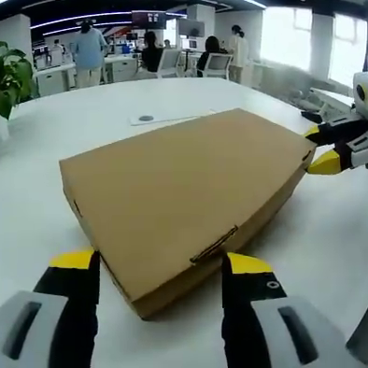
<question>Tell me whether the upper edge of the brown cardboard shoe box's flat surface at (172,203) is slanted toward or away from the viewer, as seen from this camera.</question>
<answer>Away.</answer>
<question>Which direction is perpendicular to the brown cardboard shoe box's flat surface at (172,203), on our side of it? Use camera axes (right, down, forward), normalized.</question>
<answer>x=0.09, y=-0.76, z=-0.65</answer>
